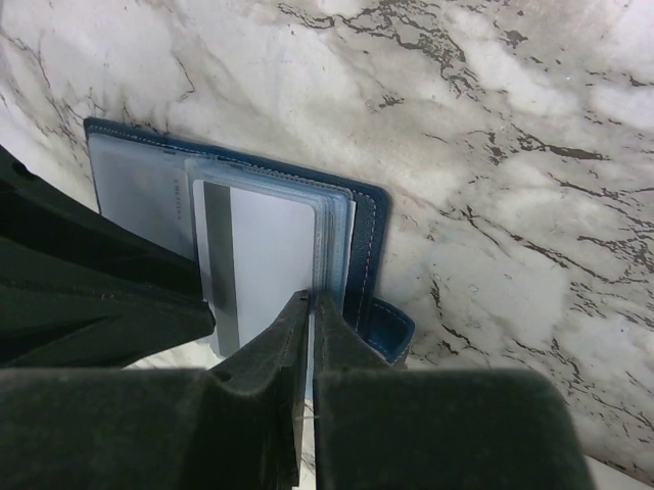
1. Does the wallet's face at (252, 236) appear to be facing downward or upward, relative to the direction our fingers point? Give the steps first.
Normal (right, down, forward): [-0.50, 0.32, -0.80]
Fingers: [0.00, -0.76, 0.65]
Result: upward
